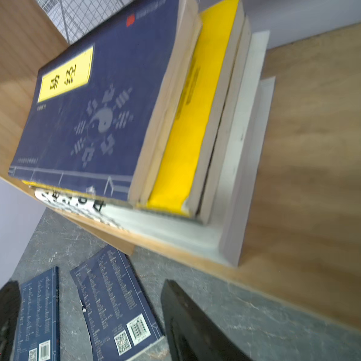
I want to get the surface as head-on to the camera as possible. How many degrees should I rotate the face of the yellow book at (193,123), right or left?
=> Turn it 20 degrees right.
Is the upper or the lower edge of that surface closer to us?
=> The lower edge.
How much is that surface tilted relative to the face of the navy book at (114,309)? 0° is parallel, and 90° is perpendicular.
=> 11 degrees.
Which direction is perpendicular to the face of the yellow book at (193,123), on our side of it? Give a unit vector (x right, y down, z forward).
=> x=-0.30, y=-0.37, z=-0.88
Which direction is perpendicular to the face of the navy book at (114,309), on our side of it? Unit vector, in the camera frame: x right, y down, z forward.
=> x=-0.32, y=-0.53, z=-0.78
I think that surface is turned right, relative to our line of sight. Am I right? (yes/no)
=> No.
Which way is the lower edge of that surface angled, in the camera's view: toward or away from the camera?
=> Toward the camera.
